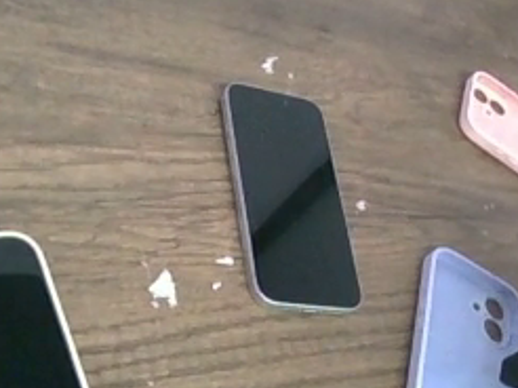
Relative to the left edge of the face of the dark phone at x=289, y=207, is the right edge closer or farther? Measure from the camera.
farther
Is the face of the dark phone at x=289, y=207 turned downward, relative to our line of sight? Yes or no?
no
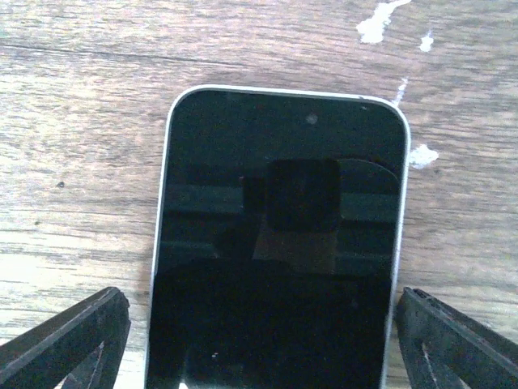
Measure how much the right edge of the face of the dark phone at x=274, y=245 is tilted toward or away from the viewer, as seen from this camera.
toward by 1°
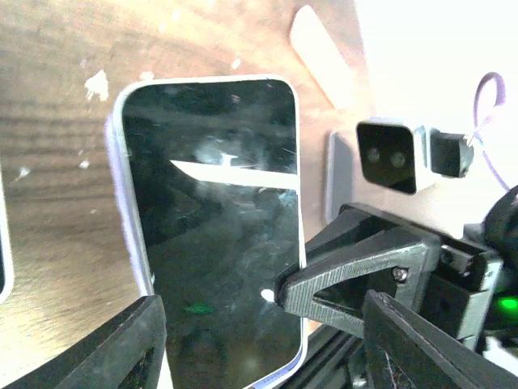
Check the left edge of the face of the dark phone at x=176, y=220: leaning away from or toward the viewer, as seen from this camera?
toward
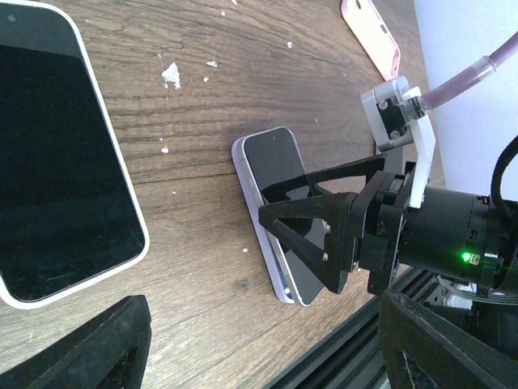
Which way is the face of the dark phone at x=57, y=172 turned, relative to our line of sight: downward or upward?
up
